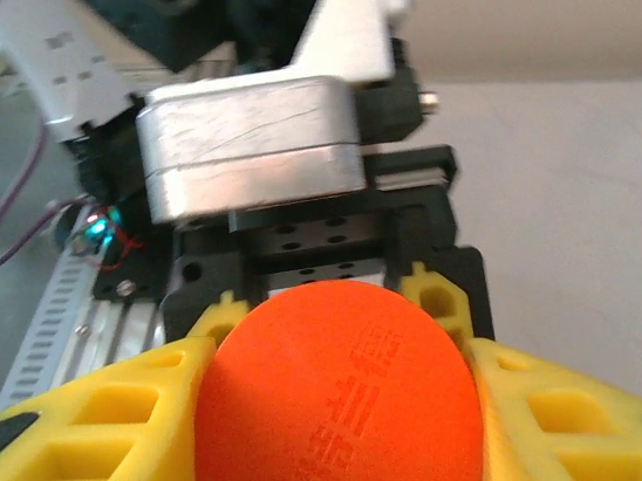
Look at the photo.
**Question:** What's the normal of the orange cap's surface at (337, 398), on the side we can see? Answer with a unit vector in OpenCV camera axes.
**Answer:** (0.00, -0.43, -0.90)

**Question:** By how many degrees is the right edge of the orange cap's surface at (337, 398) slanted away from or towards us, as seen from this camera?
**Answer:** away from us by 2°

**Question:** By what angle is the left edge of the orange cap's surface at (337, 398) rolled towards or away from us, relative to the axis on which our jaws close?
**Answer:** towards us by 2°

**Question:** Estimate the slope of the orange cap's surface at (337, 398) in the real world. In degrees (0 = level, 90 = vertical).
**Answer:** 11°

